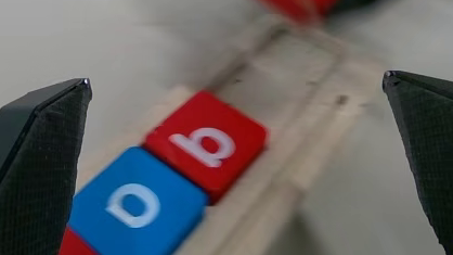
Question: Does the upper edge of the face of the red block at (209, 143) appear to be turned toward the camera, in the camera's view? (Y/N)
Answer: N

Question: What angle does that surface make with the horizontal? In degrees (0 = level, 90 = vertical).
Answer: 3 deg.

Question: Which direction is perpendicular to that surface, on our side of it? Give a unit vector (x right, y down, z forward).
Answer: x=0.11, y=-0.64, z=-0.76

